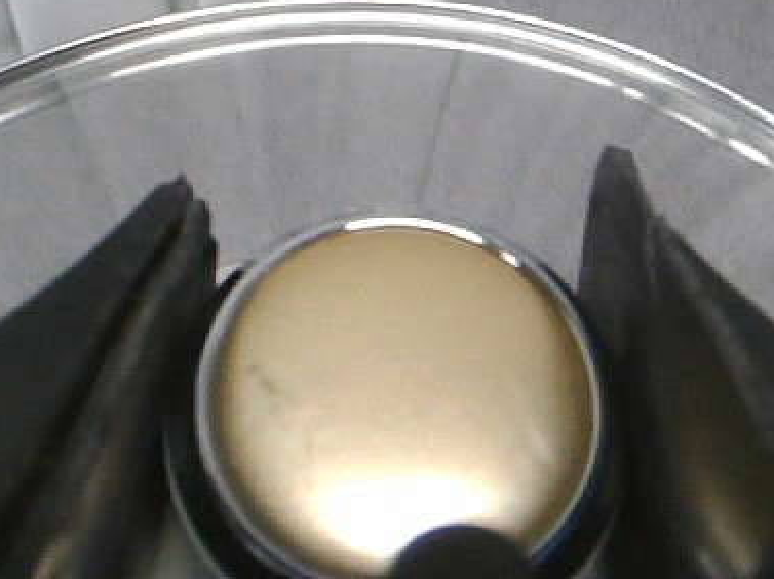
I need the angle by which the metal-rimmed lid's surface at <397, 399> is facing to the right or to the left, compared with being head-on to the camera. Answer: 3 degrees to the right
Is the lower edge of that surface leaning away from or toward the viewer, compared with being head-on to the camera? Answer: Toward the viewer
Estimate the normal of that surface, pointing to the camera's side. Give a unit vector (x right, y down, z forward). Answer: x=0.04, y=-0.59, z=-0.81
